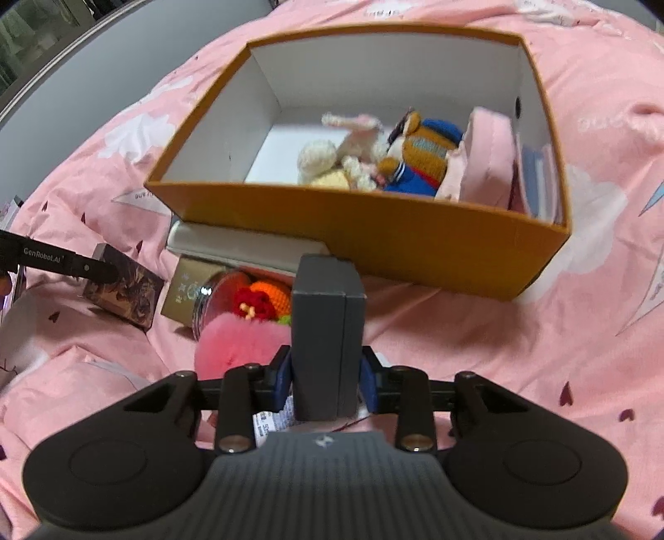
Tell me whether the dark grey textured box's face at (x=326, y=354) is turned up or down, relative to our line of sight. down
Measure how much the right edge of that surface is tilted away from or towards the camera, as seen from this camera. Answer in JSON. {"direction": "away", "degrees": 1}
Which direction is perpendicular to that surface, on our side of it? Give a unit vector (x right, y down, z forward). x=0.03, y=0.14, z=-0.99
